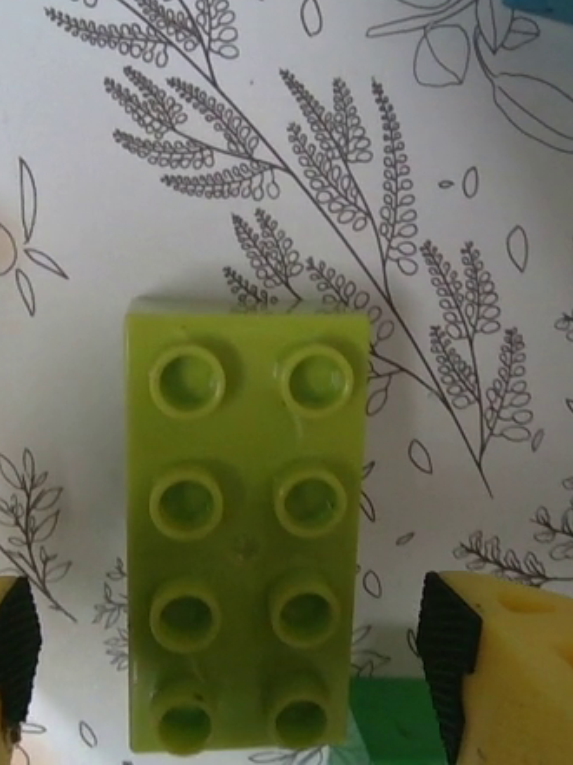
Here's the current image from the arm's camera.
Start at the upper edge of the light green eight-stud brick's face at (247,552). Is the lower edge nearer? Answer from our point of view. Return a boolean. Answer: False
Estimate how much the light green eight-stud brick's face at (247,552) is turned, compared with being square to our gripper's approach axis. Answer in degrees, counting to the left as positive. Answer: -5
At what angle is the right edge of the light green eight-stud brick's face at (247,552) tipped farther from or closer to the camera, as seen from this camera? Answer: Farther by 8°.
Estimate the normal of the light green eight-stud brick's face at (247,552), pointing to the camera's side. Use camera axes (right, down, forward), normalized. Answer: (0.18, 0.26, -0.95)
